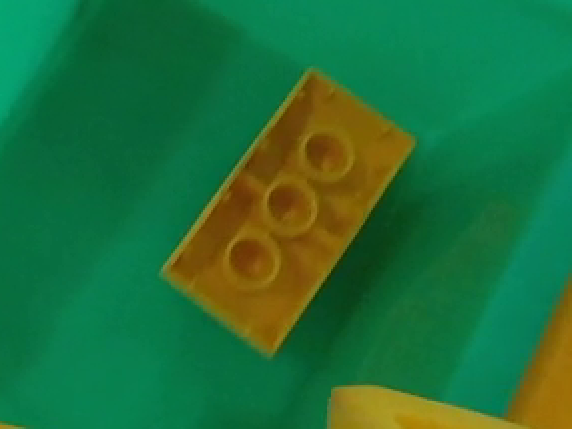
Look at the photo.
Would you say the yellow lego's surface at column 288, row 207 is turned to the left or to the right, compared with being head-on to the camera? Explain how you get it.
Normal (right, down, forward): [0.25, -0.16, -0.95]
Result: right
